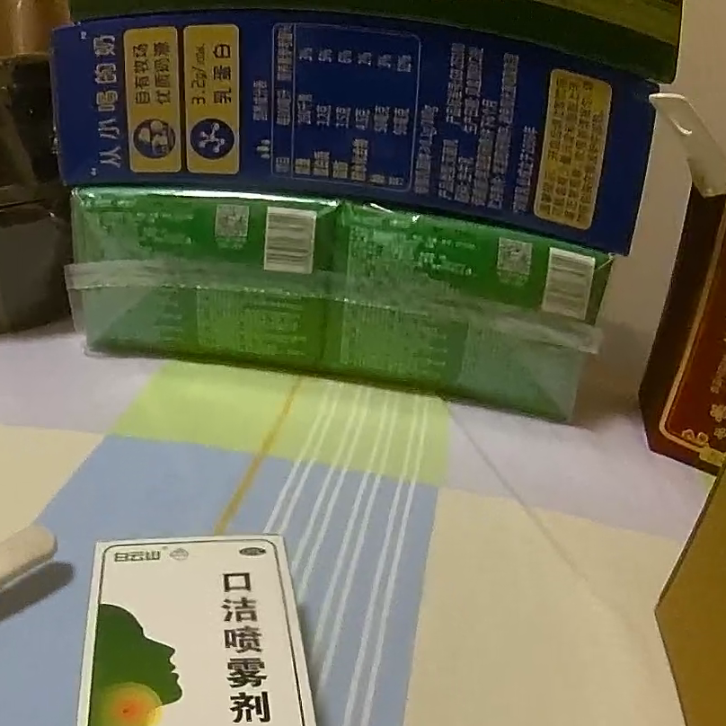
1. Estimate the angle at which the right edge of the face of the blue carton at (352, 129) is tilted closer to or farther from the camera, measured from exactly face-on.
6 degrees closer to the camera
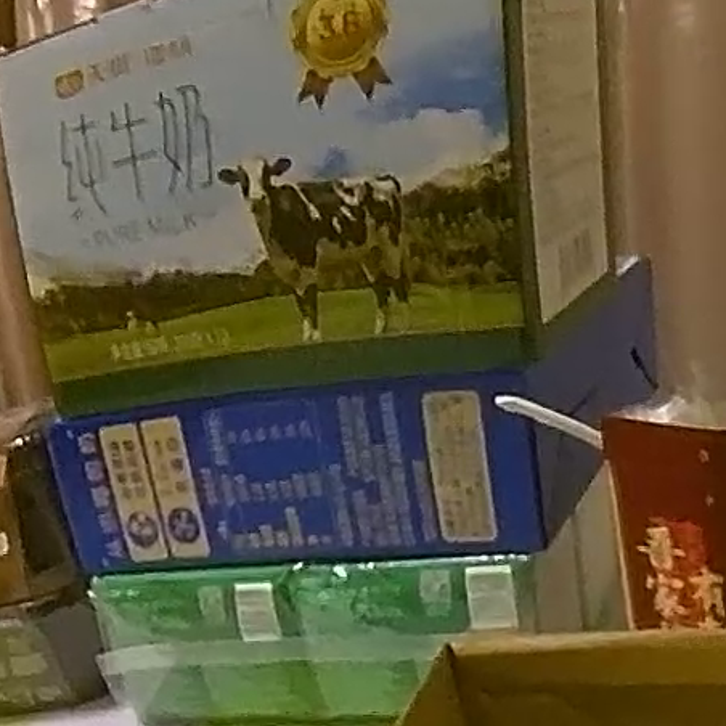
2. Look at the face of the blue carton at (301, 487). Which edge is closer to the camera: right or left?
the right edge
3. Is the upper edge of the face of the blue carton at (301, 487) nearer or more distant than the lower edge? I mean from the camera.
nearer
